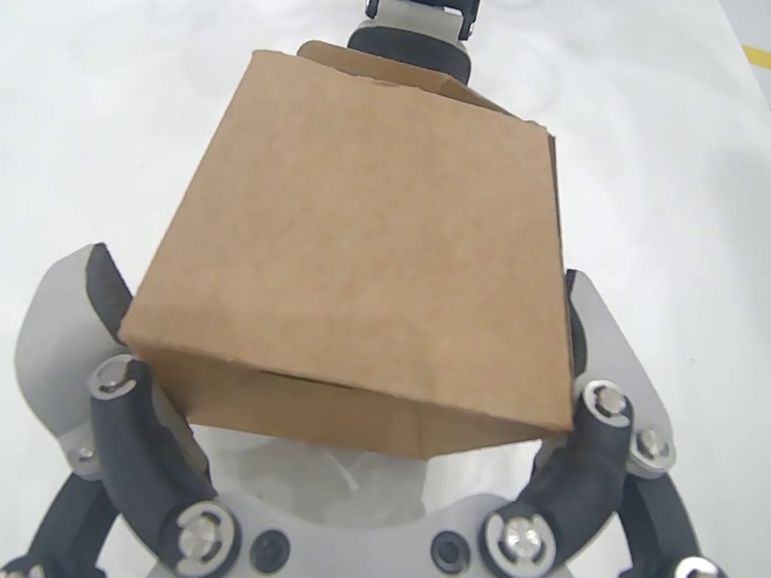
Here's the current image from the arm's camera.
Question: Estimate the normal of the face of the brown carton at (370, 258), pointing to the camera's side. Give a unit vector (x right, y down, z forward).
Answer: [0.24, -0.40, -0.89]

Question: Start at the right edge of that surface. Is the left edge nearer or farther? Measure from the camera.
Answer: Nearer.

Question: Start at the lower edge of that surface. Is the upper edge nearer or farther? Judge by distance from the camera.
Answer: Farther.

